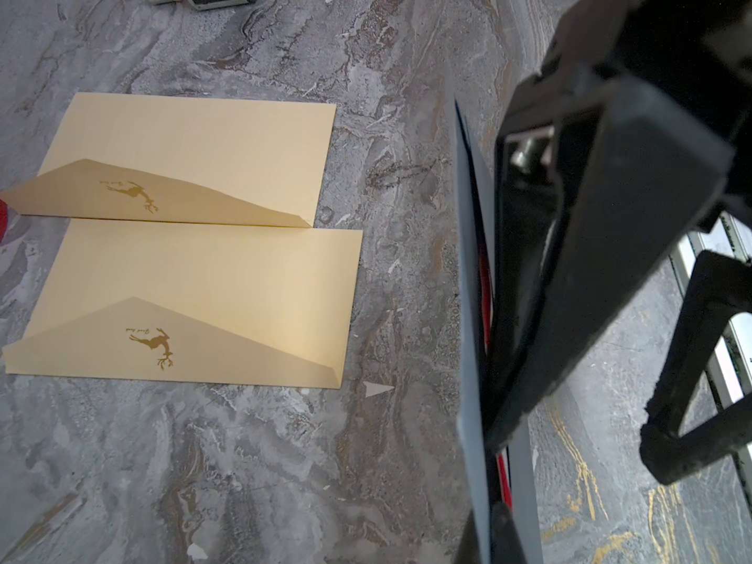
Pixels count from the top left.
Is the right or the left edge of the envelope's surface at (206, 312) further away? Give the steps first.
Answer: Normal (right, down, forward): [-0.29, -0.38, -0.88]
Result: left
